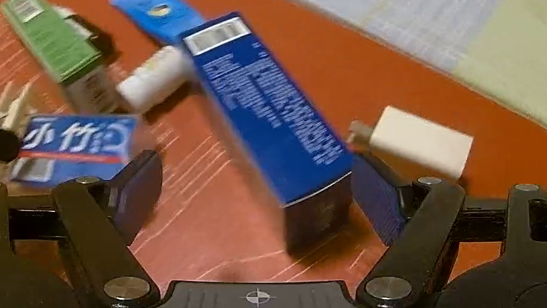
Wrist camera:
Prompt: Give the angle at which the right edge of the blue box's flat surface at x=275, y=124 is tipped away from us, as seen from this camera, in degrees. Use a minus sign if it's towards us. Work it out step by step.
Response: Normal (right, down, forward): (-0.04, -0.44, -0.90)
Result: -3

